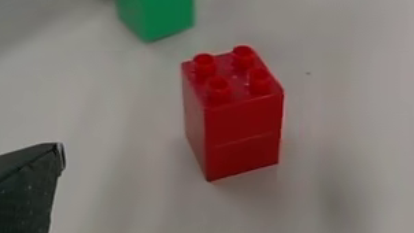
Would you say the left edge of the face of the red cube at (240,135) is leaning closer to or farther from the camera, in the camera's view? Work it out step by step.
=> Normal (right, down, forward): x=0.29, y=0.61, z=-0.74
Result: closer
